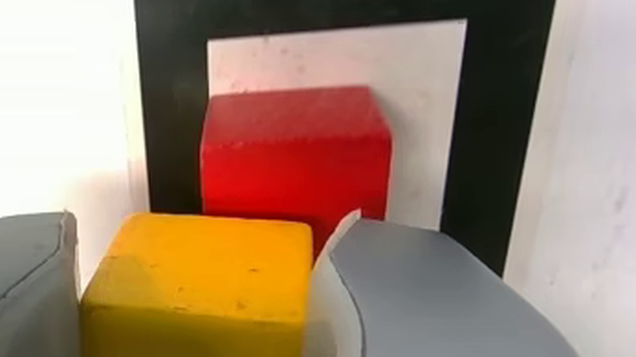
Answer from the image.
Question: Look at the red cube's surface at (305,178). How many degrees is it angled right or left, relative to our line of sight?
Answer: 2° right

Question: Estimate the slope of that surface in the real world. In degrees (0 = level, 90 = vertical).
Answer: 10°

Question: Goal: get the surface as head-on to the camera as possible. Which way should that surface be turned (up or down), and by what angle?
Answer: turn it 12° up

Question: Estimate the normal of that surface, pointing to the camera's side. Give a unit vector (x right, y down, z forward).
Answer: x=0.05, y=0.20, z=-0.98

